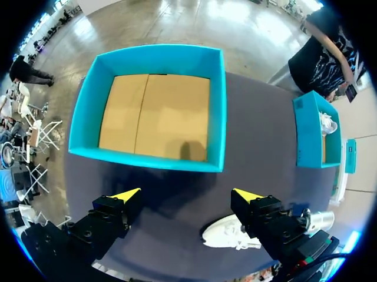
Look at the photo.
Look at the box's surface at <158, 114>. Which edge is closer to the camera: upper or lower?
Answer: the lower edge
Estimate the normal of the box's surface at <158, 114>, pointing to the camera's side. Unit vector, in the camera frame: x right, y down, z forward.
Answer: [0.05, -0.09, -0.99]
